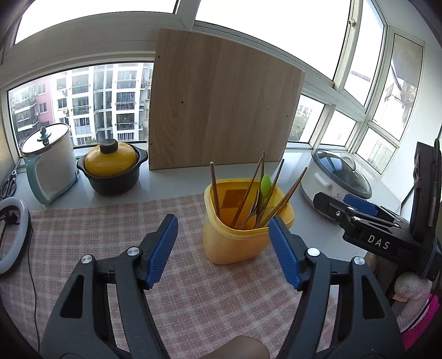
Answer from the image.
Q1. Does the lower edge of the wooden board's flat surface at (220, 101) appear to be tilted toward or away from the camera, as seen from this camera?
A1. Away.

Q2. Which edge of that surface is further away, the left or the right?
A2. Right.

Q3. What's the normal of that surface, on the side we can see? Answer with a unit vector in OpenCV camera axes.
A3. [0.43, 0.54, -0.73]

